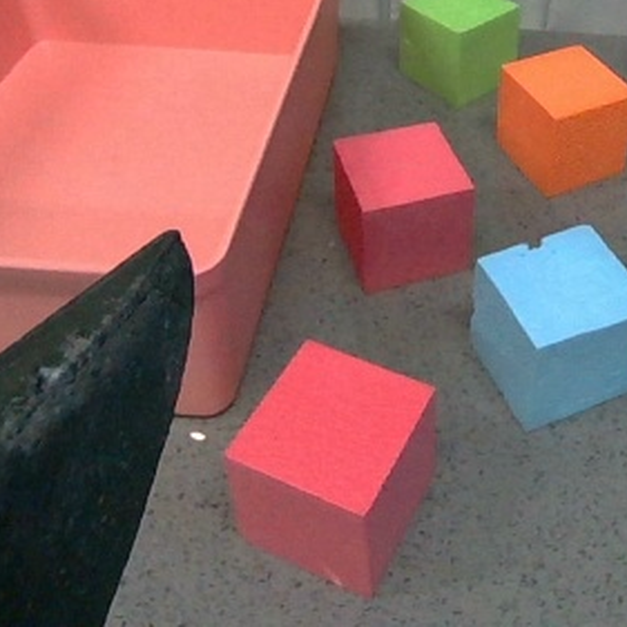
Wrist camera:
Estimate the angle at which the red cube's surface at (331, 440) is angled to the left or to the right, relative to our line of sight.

Left by 4 degrees.

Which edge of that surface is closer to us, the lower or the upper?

Lower.

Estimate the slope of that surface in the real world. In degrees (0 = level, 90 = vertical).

2 degrees.

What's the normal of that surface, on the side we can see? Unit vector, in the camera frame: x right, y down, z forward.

x=-0.07, y=-0.66, z=-0.75

